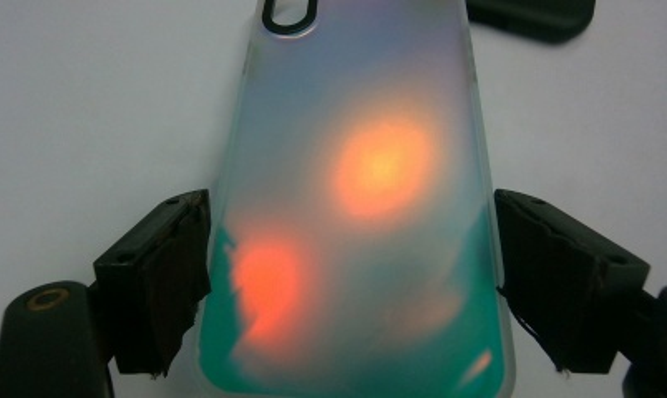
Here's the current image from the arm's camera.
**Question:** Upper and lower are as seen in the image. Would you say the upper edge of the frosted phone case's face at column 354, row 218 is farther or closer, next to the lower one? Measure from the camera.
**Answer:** Farther.

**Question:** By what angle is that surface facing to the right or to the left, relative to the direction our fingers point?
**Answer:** Left by 6°.

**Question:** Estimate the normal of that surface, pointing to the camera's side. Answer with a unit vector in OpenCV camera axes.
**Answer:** x=-0.03, y=-0.37, z=-0.93

